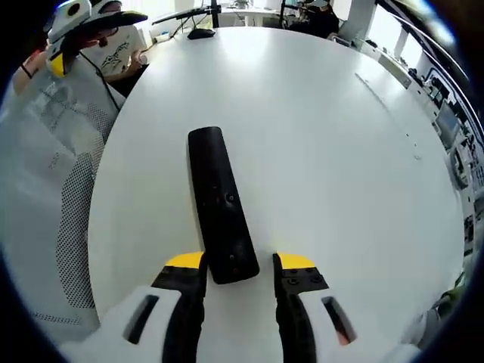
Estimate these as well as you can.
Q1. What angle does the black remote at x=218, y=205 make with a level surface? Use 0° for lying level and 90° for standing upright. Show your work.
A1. Ends: lower x=237, y=281; upper x=203, y=127
Axis, upper to lower (right, down, forward): (0.26, 0.88, -0.40)
Up: (0.01, -0.41, -0.91)
Result: 0 deg

